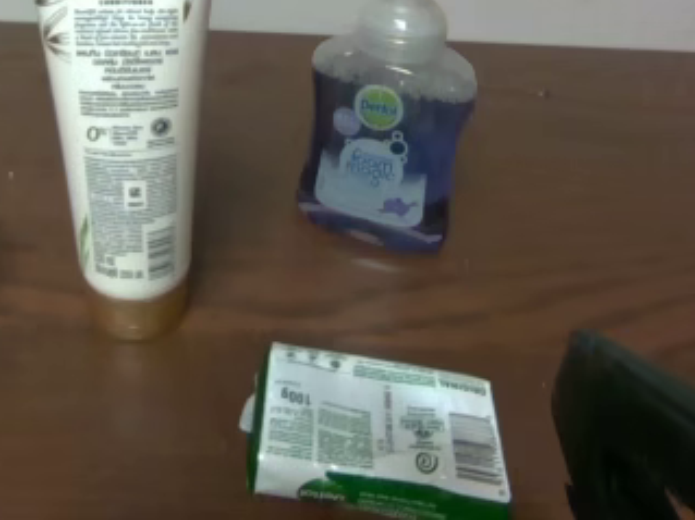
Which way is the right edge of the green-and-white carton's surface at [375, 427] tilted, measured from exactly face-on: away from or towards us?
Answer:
Away
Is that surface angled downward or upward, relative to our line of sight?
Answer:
Up
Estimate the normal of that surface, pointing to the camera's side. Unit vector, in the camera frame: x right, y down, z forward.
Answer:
(0.13, -0.75, -0.65)
